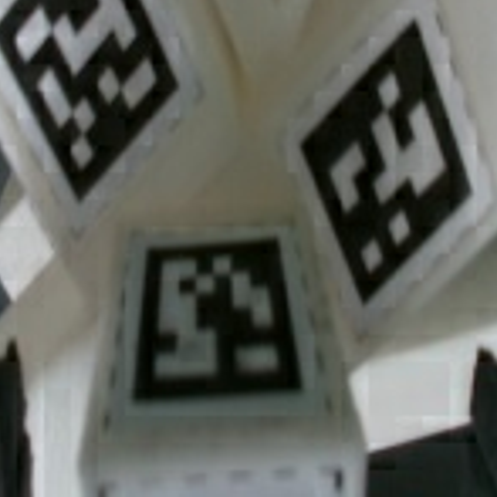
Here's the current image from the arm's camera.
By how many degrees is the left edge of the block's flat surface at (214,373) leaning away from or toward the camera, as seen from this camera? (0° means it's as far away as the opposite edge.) 5° away
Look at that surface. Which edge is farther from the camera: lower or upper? upper
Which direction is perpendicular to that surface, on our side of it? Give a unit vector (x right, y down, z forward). (-0.03, -0.86, -0.52)
